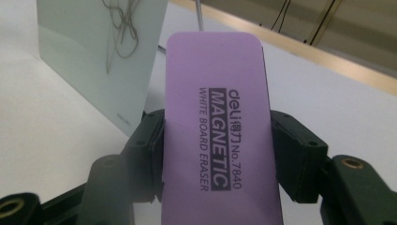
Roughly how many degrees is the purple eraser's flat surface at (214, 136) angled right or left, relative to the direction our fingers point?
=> Left by 2°.
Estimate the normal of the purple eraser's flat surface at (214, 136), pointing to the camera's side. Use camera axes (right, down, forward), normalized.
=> (-0.02, -0.22, -0.98)
